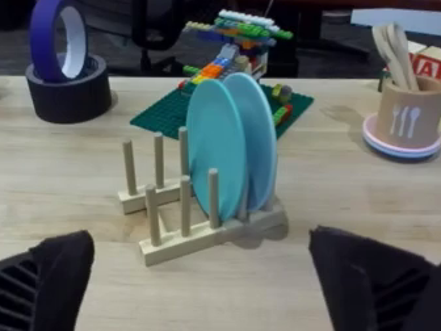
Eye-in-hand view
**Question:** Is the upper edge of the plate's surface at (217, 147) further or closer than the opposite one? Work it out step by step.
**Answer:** Normal (right, down, forward): x=-0.92, y=0.10, z=-0.39
Result: closer

